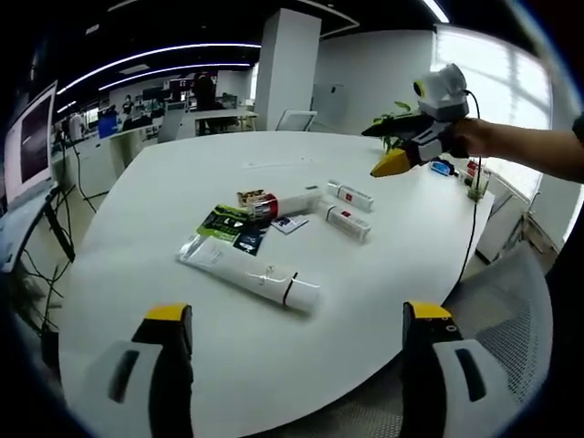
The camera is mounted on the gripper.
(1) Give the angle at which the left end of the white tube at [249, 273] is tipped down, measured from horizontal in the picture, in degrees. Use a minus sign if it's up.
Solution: -25
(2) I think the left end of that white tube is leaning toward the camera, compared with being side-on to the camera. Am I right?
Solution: no
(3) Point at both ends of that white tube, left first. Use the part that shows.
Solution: [184, 239] and [316, 300]
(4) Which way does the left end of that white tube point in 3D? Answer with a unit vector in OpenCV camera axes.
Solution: (-0.89, -0.24, 0.38)
